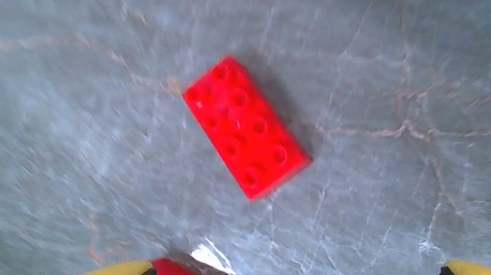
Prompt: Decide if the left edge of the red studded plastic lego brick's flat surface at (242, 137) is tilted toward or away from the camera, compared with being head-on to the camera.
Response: away from the camera

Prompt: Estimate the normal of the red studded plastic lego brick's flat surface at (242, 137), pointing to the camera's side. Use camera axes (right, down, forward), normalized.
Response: x=-0.37, y=-0.09, z=-0.93

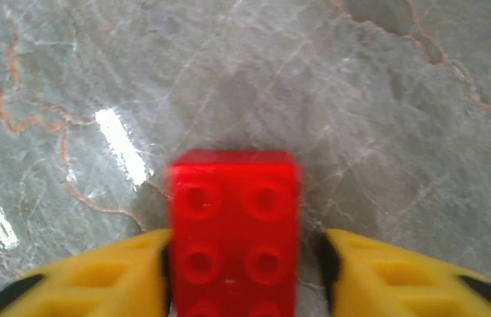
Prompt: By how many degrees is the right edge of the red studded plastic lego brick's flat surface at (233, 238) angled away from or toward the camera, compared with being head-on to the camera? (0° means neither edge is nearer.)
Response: 5 deg toward the camera

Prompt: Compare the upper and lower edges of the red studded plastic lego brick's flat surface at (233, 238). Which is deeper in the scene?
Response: the lower edge

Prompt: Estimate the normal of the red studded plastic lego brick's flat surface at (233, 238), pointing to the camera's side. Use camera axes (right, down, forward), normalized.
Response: x=-0.04, y=0.21, z=-0.98

